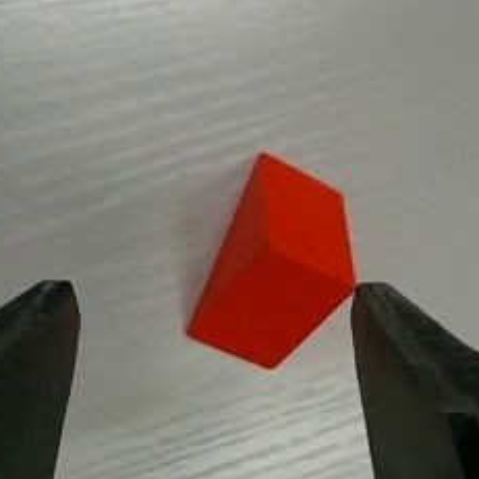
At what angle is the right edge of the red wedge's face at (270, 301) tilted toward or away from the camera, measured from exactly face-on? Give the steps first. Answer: Normal (right, down, forward): x=0.02, y=0.64, z=-0.77
Result: Away from the camera by 4 degrees
